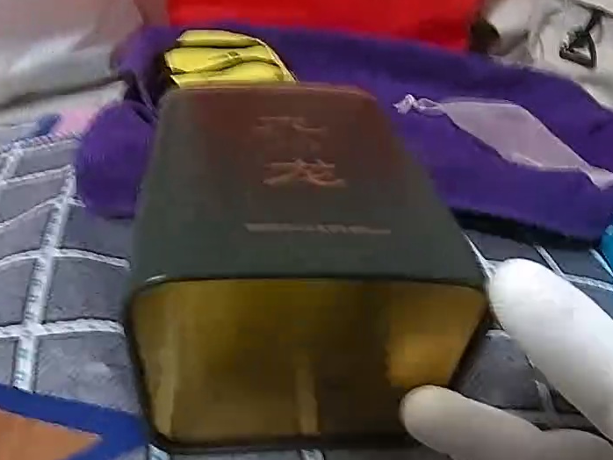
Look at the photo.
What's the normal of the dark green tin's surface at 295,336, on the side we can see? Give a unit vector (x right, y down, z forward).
(0.12, 0.58, -0.81)
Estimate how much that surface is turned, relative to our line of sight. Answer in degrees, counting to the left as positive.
-9
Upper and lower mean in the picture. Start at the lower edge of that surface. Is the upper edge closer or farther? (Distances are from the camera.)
closer
